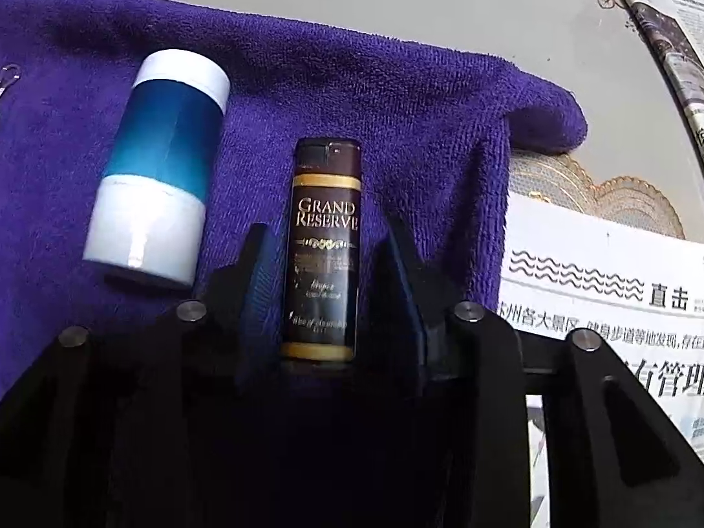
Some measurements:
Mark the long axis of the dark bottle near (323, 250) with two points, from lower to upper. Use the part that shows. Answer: (314, 361) and (333, 138)
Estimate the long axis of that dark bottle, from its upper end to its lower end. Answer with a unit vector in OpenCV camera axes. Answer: [-0.06, 0.98, -0.19]
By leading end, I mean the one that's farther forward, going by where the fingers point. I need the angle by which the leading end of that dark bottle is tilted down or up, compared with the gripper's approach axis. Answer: Up by 46 deg.
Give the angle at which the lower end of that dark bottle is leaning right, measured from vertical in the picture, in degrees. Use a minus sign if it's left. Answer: -5
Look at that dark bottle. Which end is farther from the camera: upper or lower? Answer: The upper end.
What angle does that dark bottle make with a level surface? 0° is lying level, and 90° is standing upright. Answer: 2 deg.
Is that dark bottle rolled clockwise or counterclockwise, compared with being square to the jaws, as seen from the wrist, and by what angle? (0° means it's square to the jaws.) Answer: Clockwise by 6 deg.
